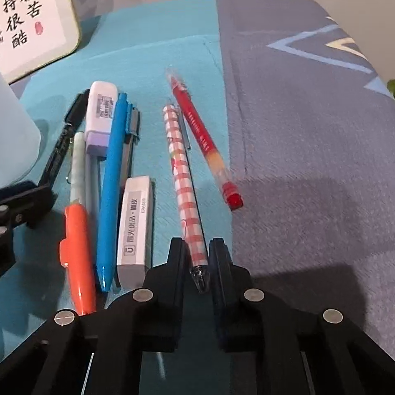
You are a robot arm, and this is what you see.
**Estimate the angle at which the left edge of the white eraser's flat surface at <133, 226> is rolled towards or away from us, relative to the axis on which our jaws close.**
Away by 8°.

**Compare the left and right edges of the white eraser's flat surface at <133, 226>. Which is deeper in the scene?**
Left.

